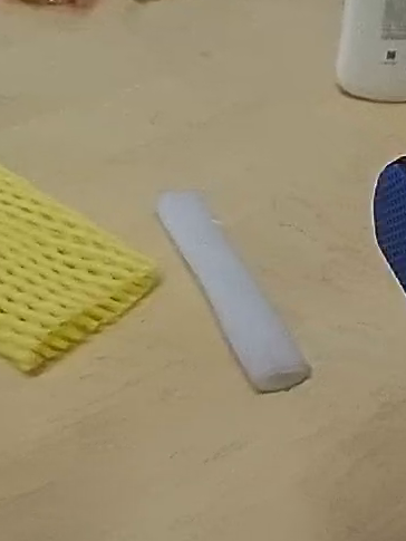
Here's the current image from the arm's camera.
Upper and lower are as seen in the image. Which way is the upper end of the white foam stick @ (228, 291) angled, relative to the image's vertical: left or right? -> Left.
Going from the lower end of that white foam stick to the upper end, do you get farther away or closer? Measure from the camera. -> Farther away.
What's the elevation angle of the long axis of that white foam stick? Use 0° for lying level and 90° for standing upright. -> 2°.
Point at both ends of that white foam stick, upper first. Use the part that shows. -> (168, 190) and (289, 390)
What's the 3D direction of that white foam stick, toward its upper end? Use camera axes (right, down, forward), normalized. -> (-0.40, -0.70, 0.59)
